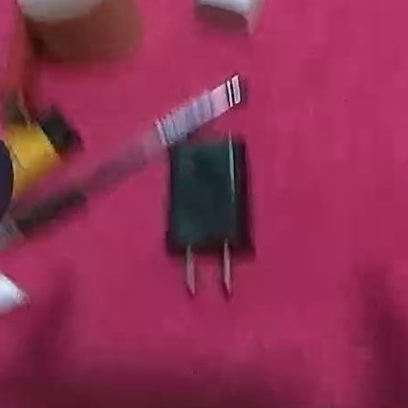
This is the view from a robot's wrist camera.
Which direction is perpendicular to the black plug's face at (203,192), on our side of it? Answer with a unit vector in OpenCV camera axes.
[-0.24, -0.36, -0.90]

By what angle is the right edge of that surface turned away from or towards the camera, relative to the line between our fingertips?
towards the camera by 11 deg

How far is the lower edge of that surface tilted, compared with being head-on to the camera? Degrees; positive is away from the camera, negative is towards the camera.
-23

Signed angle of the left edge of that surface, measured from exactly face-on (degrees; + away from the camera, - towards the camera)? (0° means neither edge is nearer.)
15

